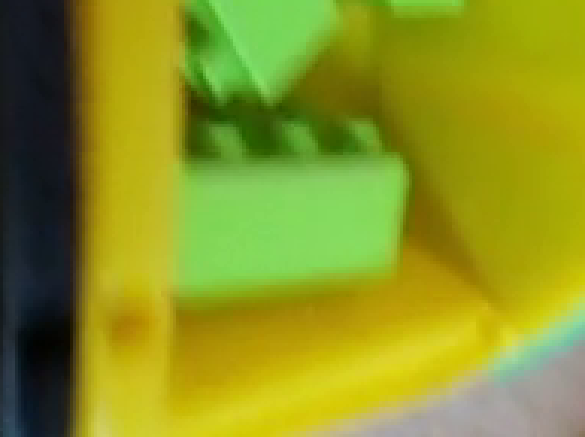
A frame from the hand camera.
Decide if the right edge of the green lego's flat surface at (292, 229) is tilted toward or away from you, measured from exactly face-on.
away from me
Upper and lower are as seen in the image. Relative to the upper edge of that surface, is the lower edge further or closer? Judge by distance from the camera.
further
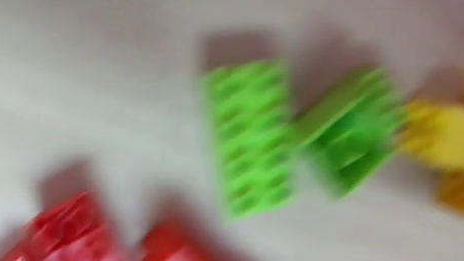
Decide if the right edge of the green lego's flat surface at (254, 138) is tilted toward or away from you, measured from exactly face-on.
away from me
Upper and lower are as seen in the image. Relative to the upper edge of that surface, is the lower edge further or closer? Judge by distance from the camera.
further
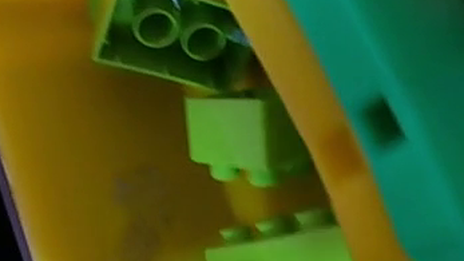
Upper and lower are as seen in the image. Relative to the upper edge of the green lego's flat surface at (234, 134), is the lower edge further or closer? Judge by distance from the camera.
further
